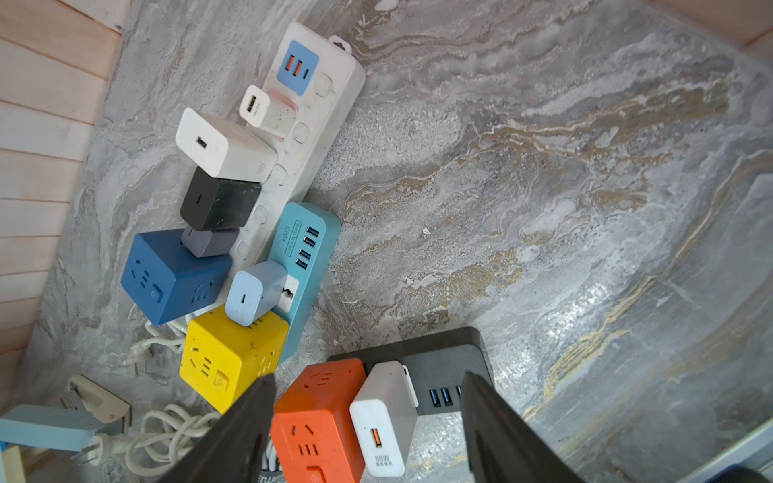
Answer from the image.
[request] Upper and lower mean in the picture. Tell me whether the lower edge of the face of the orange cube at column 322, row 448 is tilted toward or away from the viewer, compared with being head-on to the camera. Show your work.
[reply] Normal (right, down, forward): [-0.26, 0.16, -0.95]
Result: away from the viewer
